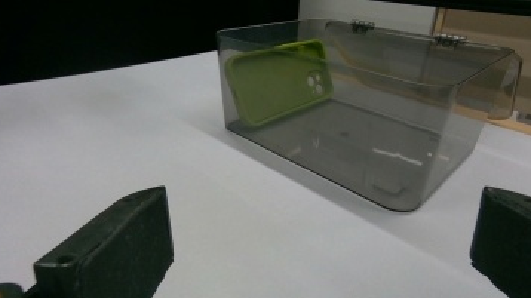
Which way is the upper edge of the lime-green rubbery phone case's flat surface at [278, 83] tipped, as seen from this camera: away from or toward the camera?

toward the camera

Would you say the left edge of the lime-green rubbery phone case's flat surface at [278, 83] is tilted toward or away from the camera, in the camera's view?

away from the camera

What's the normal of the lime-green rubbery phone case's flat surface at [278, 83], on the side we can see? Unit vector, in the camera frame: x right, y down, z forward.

(-0.73, 0.35, -0.59)

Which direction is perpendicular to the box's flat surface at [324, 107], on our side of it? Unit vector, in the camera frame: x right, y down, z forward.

(-0.71, 0.35, -0.61)

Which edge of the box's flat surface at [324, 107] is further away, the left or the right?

the left edge

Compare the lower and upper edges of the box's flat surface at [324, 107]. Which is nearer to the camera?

the upper edge

